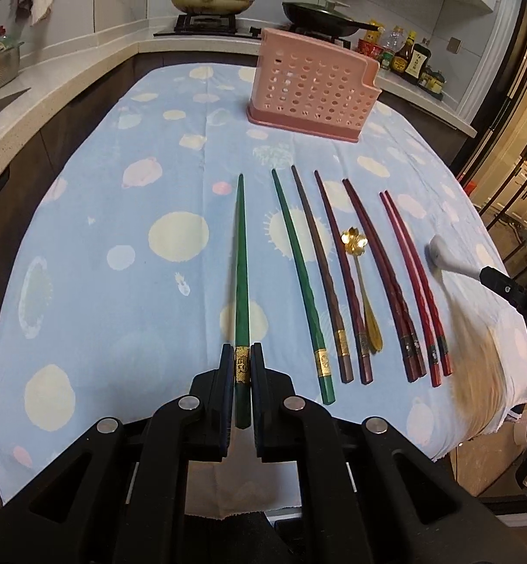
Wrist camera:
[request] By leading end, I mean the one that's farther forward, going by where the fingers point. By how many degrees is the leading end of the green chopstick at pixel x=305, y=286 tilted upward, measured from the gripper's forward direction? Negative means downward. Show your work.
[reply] Ends: upper x=272, y=169; lower x=329, y=404
Axis, lower to upper (right, down, forward): [-0.14, -0.86, 0.48]
Fingers: [-0.09, -0.27, 0.96]
Result: 45
